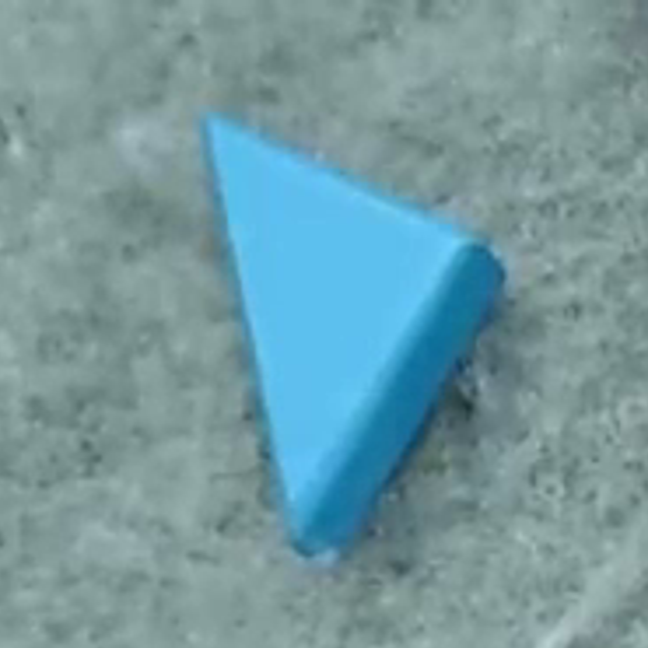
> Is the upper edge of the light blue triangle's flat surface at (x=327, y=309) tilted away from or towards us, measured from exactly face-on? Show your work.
Normal (right, down, forward): x=-0.48, y=-0.41, z=-0.78
Result: away
